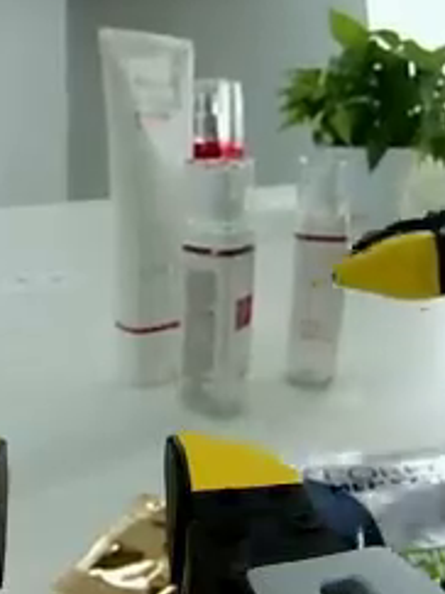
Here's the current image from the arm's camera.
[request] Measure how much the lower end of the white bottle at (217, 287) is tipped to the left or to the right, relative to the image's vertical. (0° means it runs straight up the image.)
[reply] Left by 1°.
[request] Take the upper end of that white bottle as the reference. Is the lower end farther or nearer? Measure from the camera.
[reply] Farther.
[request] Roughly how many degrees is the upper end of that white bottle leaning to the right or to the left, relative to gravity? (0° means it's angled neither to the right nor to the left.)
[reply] Left by 2°.
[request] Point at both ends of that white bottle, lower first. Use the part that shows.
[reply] (212, 414) and (216, 159)
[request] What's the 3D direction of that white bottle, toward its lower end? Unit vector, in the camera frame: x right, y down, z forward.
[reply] (-0.01, 0.98, 0.22)
